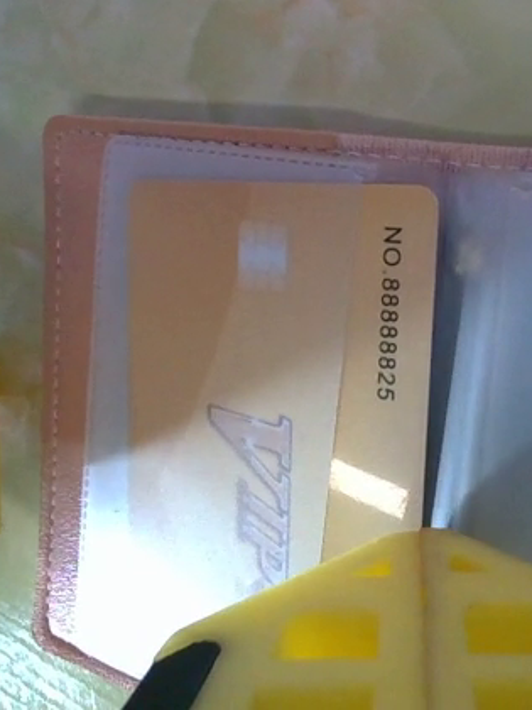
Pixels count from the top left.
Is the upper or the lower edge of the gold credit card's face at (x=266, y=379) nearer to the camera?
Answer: upper
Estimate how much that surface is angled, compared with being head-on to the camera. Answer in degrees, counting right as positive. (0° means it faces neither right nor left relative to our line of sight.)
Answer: -35
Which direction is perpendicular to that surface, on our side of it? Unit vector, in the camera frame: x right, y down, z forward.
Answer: x=-0.56, y=0.15, z=-0.81
